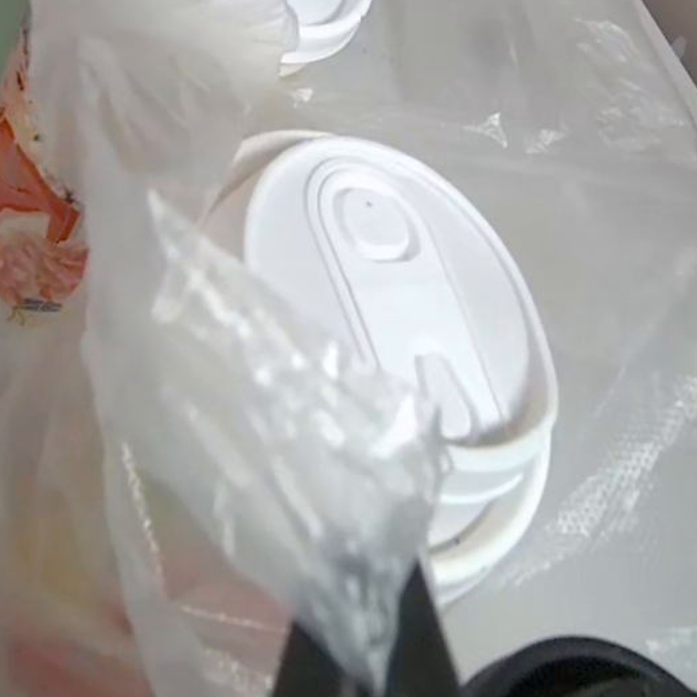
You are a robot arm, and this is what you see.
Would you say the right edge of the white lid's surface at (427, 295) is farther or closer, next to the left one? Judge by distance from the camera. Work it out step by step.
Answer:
Normal (right, down, forward): x=0.51, y=-0.44, z=-0.74
Result: farther
